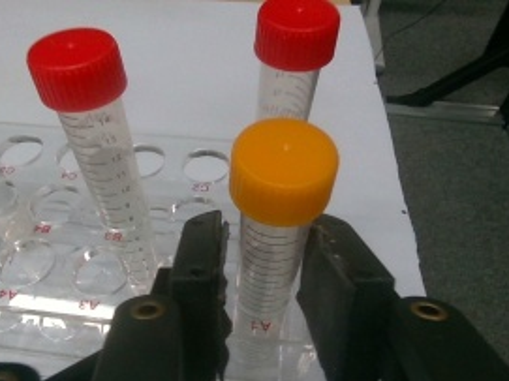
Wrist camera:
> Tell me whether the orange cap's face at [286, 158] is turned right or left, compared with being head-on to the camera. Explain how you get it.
Normal (right, down, forward): [0.12, -0.60, -0.79]
Result: Right.
